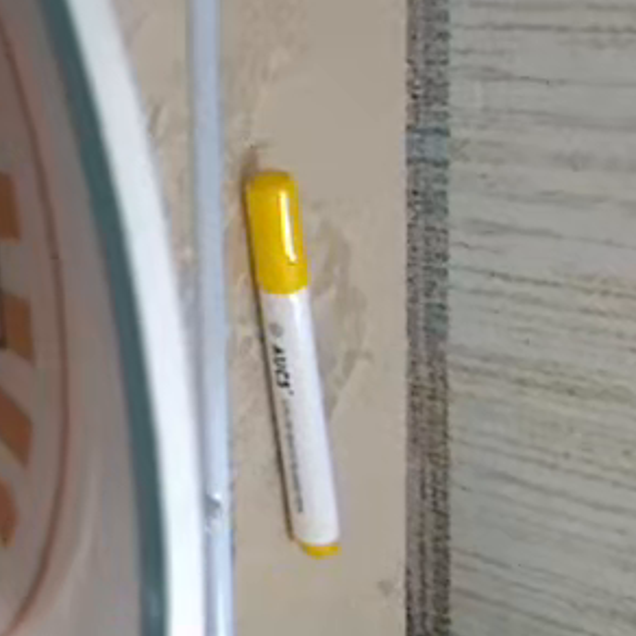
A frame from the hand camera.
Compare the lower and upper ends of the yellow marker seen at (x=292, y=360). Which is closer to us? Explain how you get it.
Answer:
Ends: upper (x=267, y=170); lower (x=317, y=556)
Axis, lower to upper (right, down, forward): x=-0.08, y=-0.84, z=-0.54
Result: Upper
